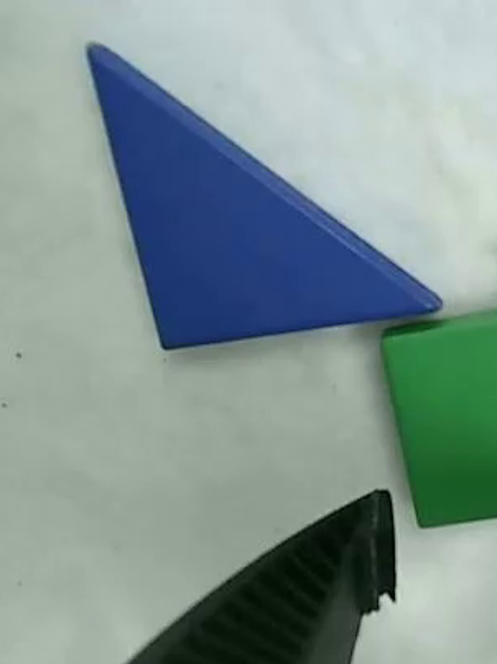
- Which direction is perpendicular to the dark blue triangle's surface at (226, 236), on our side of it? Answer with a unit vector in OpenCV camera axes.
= (-0.34, 0.25, -0.91)
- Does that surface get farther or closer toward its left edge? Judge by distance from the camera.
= Farther
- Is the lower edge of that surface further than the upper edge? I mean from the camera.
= Yes
